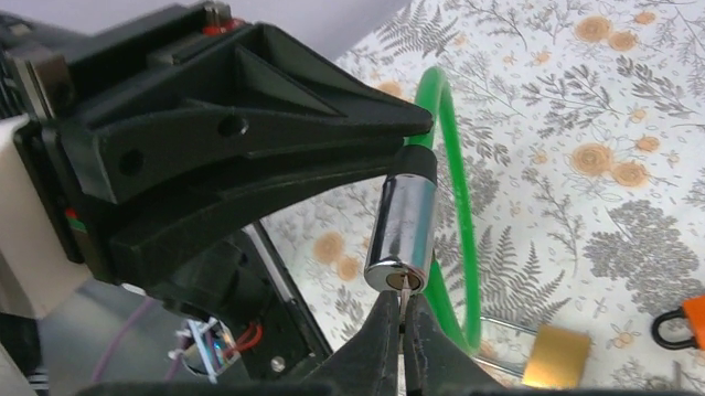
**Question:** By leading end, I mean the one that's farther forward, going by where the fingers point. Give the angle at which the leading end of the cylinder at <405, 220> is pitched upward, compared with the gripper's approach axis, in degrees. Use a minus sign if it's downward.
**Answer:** 6

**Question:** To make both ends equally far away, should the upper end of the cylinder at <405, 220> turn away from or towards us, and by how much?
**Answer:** turn it 38 degrees towards us

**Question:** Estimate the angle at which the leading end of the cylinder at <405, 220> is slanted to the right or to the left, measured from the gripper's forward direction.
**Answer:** 6 degrees to the right

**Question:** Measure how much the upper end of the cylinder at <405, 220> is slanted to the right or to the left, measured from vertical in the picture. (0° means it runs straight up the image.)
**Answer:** 8 degrees to the right

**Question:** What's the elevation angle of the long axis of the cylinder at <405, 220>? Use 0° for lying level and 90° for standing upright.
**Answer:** 10 degrees

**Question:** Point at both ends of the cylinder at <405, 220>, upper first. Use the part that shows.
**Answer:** <415, 146> and <395, 293>

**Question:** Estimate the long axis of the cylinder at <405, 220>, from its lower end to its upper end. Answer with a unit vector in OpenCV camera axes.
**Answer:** x=0.18, y=-0.77, z=0.62

